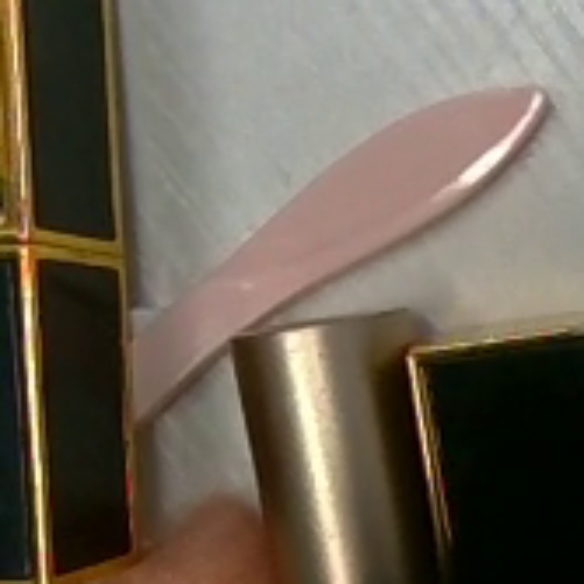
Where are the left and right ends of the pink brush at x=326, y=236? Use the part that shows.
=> x=108, y=389 and x=540, y=87
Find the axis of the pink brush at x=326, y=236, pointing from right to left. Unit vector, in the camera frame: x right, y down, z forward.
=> x=-0.80, y=0.57, z=0.19
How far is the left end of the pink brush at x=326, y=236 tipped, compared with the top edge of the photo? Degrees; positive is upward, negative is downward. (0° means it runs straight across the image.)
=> -35
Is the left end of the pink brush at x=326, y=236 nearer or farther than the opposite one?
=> farther
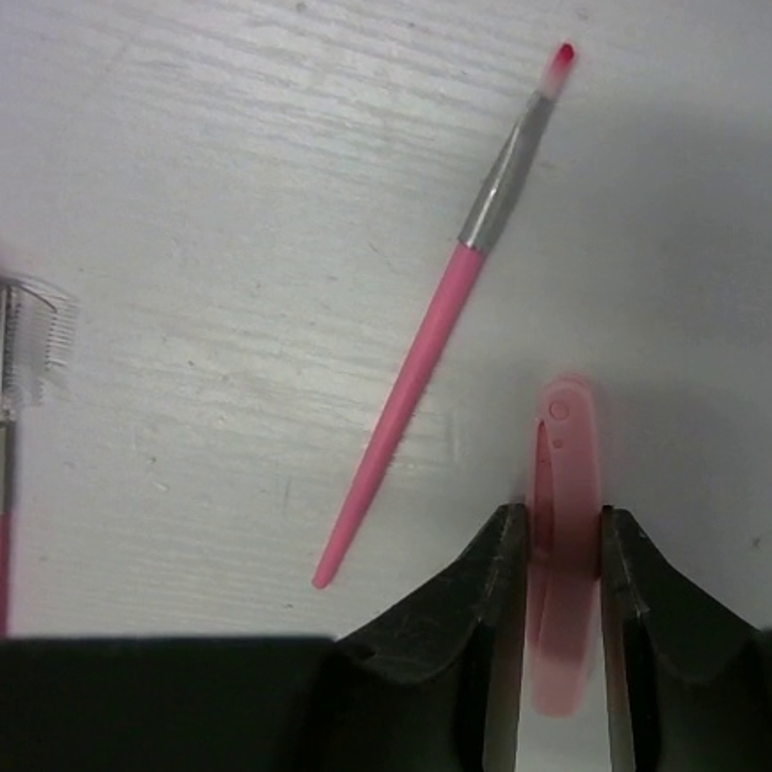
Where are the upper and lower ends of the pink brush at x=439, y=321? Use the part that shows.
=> x=568, y=43 and x=317, y=587
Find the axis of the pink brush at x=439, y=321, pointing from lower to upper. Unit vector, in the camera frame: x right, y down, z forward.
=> x=0.38, y=-0.86, z=-0.34
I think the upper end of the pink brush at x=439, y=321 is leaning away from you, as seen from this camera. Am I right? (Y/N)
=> N
